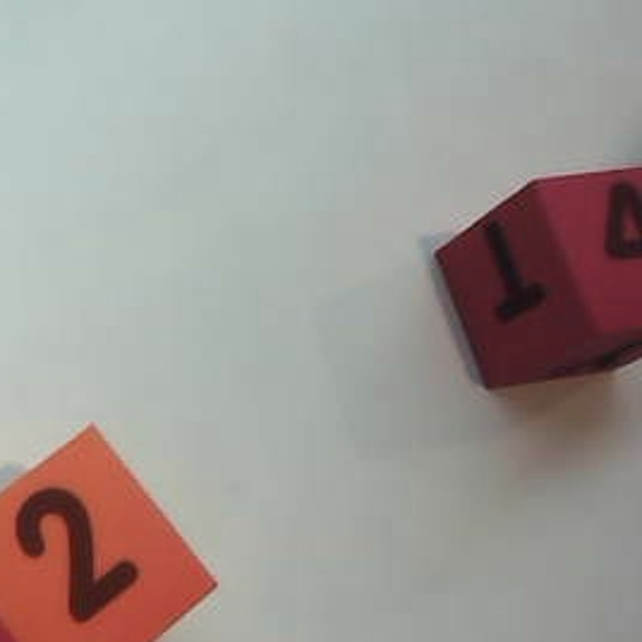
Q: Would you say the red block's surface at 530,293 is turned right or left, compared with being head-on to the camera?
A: Left.
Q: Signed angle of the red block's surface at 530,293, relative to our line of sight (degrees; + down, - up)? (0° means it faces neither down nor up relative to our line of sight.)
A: 9
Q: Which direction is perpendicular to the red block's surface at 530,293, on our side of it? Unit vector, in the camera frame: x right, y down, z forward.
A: x=-0.81, y=0.13, z=-0.58
